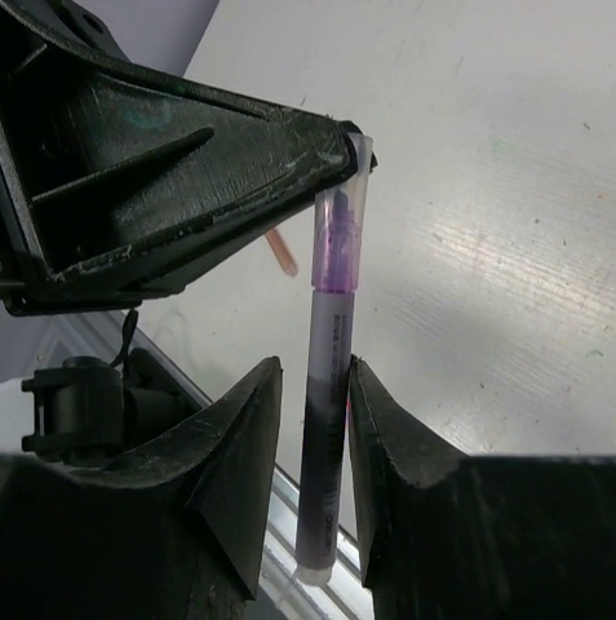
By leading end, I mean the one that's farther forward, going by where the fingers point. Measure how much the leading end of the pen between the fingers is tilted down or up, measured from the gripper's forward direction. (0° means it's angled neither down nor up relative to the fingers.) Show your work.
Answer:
Ends: upper (346, 133); lower (313, 584)
Axis, lower to upper (right, down, forward): [0.07, -0.99, -0.12]
Fingers: [0.04, -0.77, 0.64]
Result: 46° up
